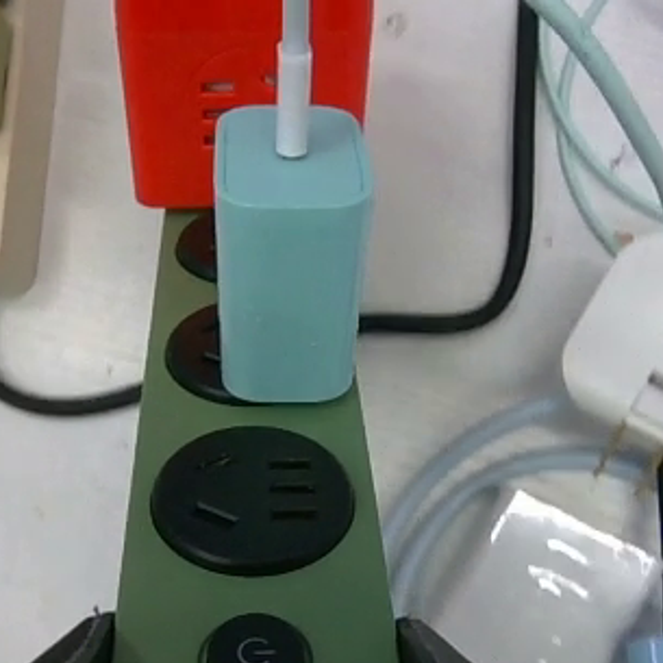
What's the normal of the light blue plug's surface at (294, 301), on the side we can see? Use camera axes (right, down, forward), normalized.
x=0.07, y=0.45, z=-0.89
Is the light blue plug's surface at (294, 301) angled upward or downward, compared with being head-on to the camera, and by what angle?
25° down
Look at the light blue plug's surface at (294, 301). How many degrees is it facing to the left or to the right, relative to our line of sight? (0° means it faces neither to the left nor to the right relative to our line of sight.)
2° right
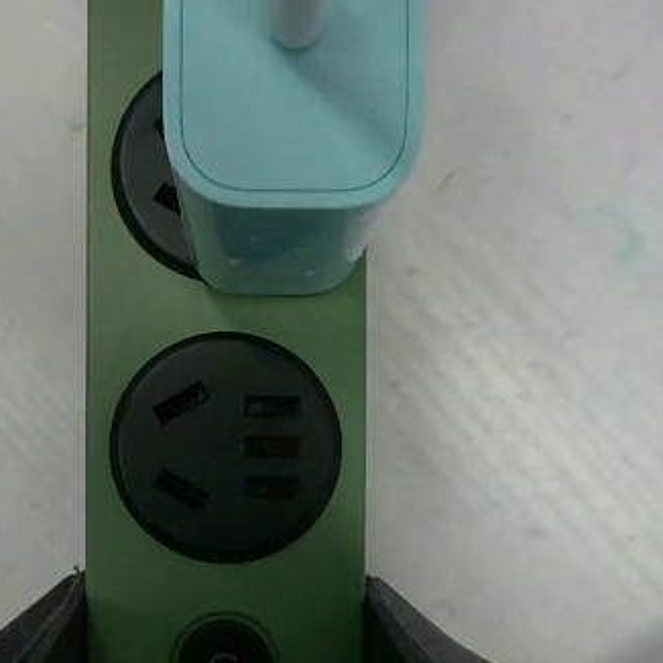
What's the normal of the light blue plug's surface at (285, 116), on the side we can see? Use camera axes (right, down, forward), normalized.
x=0.10, y=-0.13, z=-0.99
